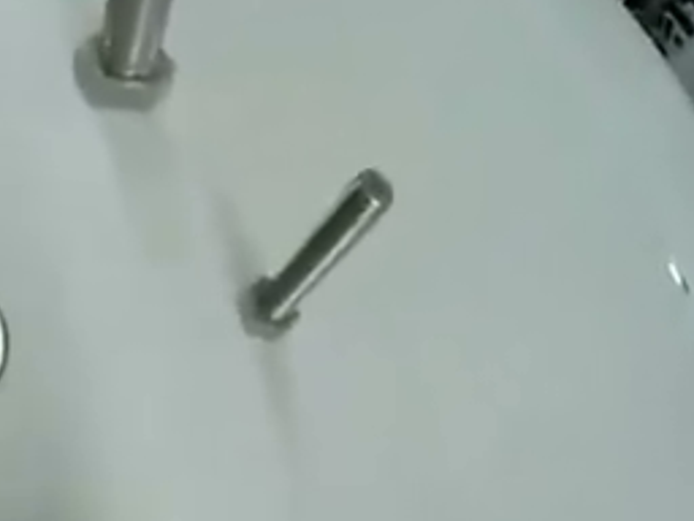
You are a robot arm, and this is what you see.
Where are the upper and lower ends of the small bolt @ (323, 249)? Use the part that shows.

(384, 178) and (258, 318)

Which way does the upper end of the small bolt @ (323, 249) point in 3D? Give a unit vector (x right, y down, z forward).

x=0.52, y=-0.49, z=-0.70

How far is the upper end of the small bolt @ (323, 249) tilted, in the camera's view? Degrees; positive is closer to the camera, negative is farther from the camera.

47

